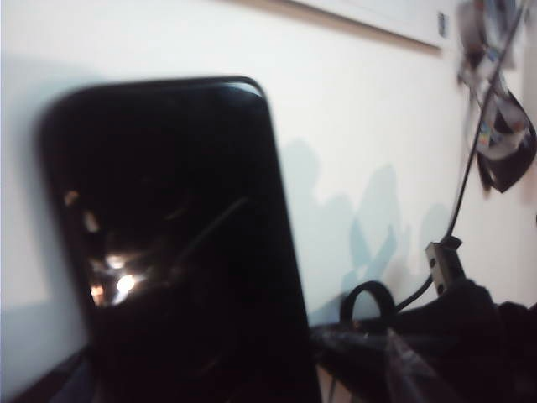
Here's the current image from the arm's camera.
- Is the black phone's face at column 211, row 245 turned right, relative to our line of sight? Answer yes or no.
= yes
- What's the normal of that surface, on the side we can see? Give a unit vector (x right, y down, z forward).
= x=0.75, y=0.00, z=-0.66
